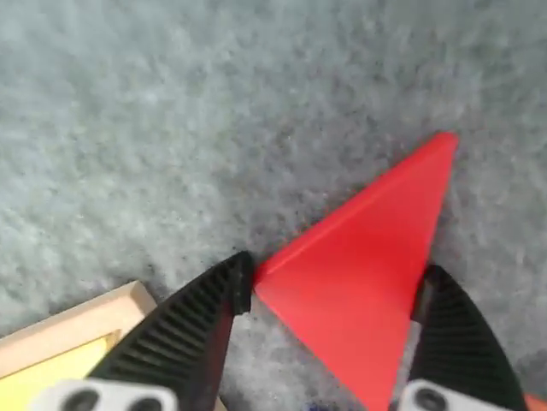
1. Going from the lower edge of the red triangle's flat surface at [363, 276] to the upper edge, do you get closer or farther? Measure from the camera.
closer
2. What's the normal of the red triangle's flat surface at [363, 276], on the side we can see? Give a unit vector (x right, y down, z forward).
[0.00, 0.40, -0.92]
